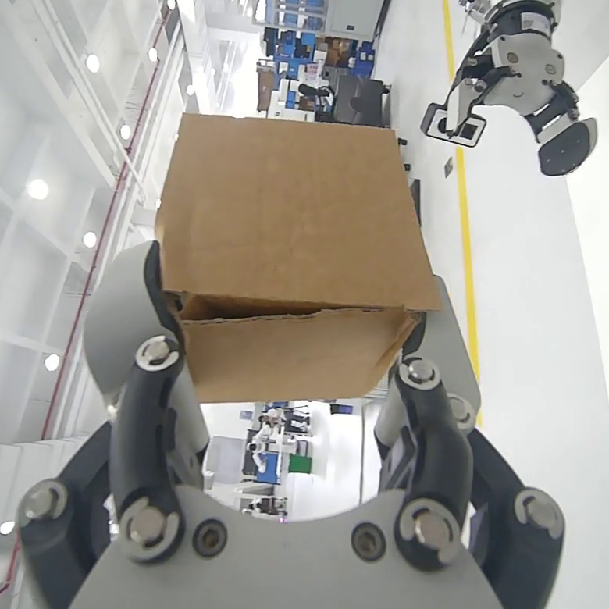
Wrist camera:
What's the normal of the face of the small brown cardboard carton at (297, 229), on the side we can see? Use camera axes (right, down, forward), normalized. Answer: (0.12, -0.44, -0.89)
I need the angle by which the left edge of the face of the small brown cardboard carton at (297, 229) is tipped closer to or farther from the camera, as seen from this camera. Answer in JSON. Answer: {"direction": "closer", "degrees": 7}
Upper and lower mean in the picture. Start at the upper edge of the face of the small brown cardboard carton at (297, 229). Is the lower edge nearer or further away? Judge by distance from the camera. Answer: Nearer
